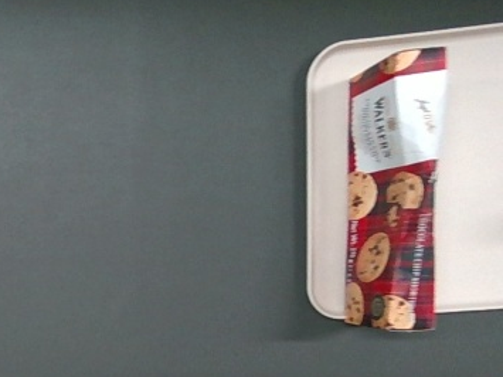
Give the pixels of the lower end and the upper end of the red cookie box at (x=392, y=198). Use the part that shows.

(x=387, y=330) and (x=398, y=52)

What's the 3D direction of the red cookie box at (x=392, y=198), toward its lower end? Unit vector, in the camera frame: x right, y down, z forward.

(0.06, 1.00, -0.03)

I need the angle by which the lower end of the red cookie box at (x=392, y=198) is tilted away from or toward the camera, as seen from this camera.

0 deg

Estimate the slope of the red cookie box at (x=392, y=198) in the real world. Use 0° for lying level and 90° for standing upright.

1 deg

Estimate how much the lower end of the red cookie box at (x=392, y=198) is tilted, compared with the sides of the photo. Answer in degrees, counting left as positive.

2

